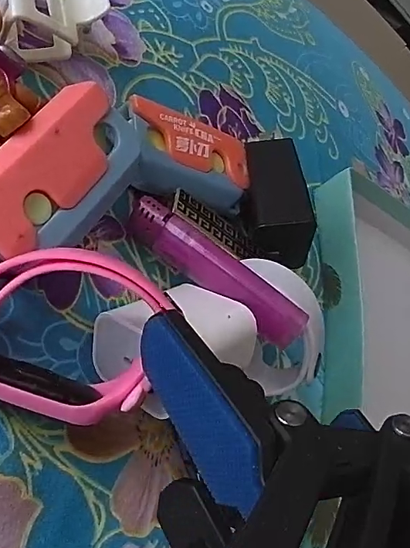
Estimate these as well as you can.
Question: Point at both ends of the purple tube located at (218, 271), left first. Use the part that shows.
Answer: (132, 210) and (301, 332)

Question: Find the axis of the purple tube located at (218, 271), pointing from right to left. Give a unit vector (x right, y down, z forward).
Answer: [-0.81, -0.57, 0.12]

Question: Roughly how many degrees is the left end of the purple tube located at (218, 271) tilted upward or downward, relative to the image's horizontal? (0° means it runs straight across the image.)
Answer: Up by 36 degrees.

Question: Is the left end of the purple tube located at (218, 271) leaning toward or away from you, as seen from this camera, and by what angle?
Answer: Away by 6 degrees.

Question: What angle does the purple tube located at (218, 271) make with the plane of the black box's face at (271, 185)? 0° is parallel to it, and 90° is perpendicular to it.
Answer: 13 degrees.

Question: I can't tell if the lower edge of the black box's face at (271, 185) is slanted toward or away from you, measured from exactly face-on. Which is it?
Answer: Toward.

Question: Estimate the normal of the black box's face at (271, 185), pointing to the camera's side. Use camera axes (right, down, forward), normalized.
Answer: [-0.04, -0.51, -0.86]

